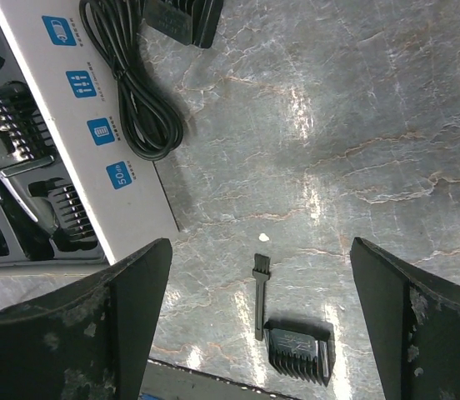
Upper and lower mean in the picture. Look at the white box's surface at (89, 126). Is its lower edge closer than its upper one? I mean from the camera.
Yes

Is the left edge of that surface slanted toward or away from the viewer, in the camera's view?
Toward the viewer

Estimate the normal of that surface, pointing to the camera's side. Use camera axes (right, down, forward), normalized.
[0.81, -0.13, -0.58]

